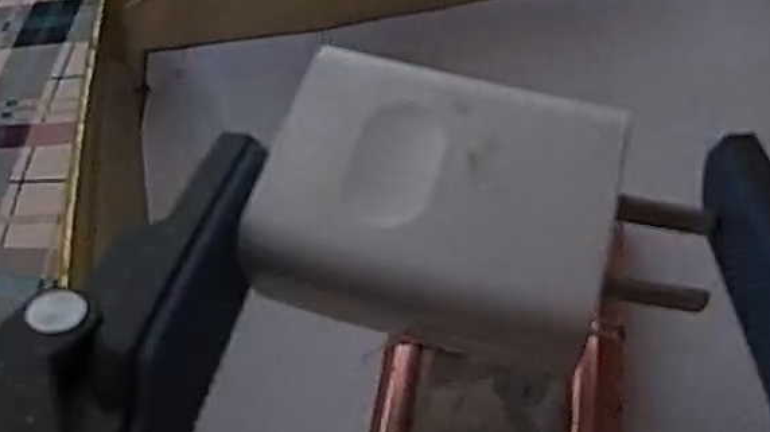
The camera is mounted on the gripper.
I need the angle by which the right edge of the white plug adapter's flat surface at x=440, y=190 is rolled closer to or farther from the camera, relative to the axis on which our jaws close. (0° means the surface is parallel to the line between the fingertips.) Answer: 2 degrees farther.
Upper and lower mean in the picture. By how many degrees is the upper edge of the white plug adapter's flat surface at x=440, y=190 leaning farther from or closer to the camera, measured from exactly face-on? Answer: 25 degrees farther.
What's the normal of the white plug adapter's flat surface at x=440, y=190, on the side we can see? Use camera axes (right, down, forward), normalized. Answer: [-0.05, -0.40, -0.92]
